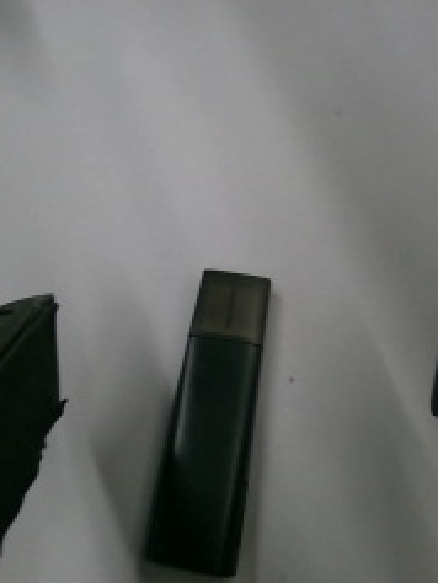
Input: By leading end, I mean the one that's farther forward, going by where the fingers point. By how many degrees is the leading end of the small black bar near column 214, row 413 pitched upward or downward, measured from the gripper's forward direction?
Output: 51° up.
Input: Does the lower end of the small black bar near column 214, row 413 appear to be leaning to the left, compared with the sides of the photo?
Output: Yes.
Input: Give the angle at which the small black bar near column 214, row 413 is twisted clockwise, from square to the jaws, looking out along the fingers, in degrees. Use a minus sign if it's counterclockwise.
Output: 13
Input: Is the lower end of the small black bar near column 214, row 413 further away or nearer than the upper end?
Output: Nearer.
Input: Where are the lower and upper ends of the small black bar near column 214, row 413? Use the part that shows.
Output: column 187, row 569 and column 237, row 273
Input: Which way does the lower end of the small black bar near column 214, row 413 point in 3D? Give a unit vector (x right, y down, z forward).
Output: [-0.16, 0.92, -0.36]
